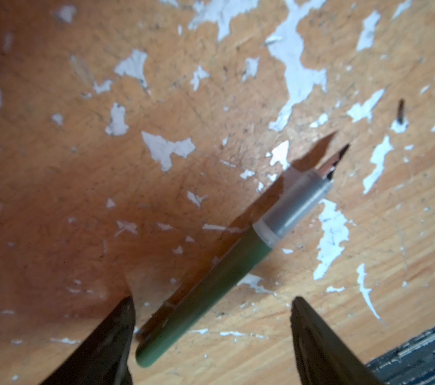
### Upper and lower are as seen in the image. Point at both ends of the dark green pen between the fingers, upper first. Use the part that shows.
(351, 146) and (137, 362)

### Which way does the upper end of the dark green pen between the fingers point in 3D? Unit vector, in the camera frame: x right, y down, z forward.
(0.69, -0.71, -0.17)

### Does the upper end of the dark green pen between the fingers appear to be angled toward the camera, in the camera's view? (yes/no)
yes

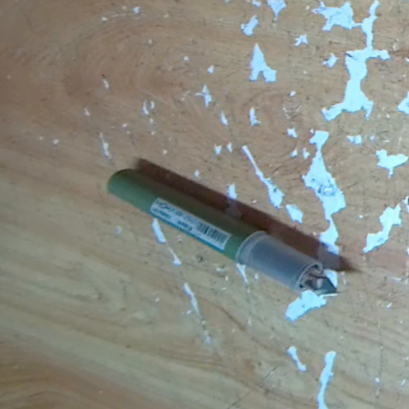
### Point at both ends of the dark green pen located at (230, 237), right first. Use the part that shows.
(336, 291) and (111, 176)

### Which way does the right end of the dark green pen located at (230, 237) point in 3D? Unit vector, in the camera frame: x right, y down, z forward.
(0.60, 0.41, -0.69)

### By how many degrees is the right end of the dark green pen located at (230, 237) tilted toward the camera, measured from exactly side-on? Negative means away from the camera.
42

